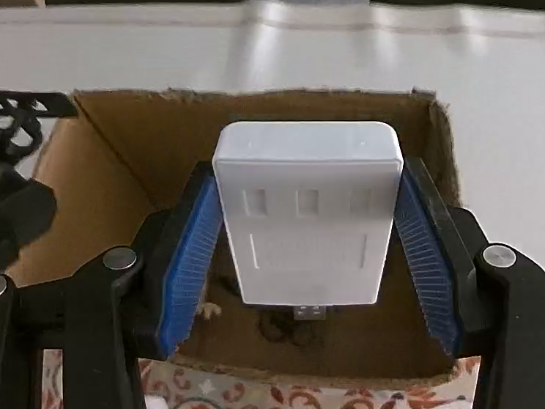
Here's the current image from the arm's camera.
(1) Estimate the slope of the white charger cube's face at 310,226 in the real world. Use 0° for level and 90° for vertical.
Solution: 70°.
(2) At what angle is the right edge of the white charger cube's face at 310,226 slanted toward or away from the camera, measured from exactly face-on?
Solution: 0°.
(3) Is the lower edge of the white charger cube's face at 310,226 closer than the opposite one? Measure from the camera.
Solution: No.
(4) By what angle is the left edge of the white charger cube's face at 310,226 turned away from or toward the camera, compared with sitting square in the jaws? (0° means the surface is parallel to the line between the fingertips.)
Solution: 0°.
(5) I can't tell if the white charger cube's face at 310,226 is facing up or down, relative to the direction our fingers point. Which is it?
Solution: Down.
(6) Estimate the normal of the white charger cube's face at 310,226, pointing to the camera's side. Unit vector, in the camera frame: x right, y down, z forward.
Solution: [-0.06, 0.74, -0.67]
